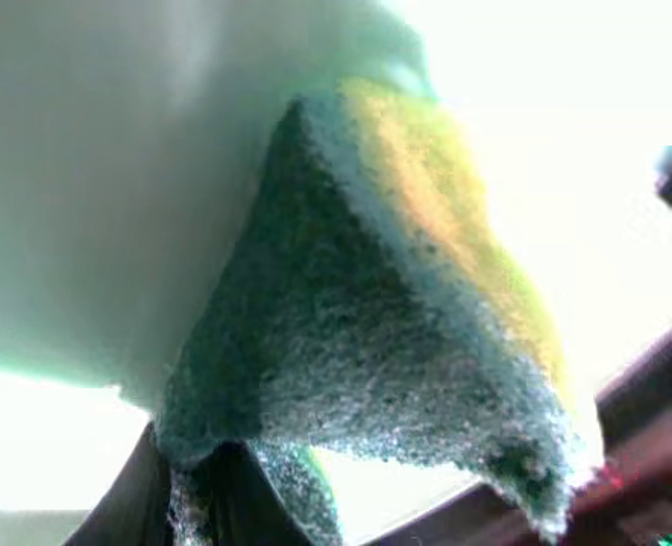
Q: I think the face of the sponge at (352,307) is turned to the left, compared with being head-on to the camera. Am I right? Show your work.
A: Normal (right, down, forward): [0.18, 0.35, -0.92]
Result: no
